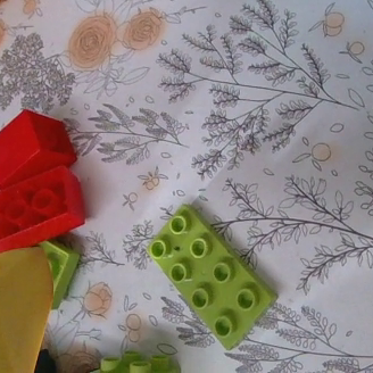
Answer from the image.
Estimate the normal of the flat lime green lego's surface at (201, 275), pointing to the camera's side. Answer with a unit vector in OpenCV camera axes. x=-0.45, y=-0.16, z=-0.88
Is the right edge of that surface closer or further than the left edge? closer
